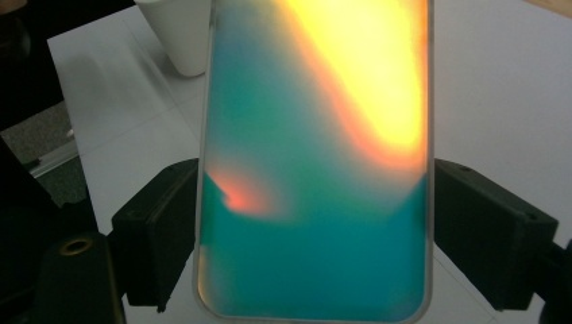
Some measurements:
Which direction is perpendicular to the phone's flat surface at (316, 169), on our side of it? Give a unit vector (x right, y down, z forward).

x=0.01, y=-0.06, z=-1.00

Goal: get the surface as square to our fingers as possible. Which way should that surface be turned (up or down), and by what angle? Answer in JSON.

{"turn": "down", "degrees": 21}

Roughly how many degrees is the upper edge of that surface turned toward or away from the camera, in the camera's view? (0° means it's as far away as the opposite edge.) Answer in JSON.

{"direction": "away", "degrees": 2}

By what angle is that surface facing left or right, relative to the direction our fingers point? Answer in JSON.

{"direction": "none", "degrees": 0}

